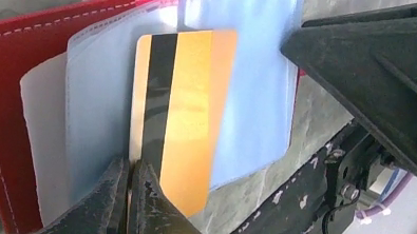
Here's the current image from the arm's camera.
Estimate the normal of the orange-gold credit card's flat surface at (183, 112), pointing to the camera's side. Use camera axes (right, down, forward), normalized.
[0.70, 0.33, -0.63]
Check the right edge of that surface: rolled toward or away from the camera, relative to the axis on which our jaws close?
Away
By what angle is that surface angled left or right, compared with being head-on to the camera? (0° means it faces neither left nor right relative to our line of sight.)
44° right
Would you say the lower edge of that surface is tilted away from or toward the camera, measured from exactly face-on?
Away
